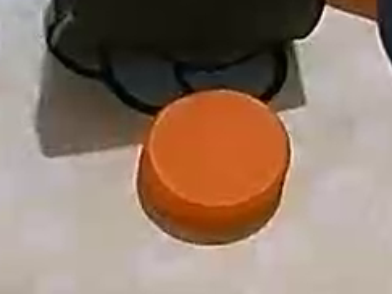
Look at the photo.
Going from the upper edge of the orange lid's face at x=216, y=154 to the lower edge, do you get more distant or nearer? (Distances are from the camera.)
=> nearer
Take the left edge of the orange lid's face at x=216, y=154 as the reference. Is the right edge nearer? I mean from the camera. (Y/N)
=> N
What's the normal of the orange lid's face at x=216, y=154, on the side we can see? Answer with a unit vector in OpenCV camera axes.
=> (0.12, -0.53, -0.84)
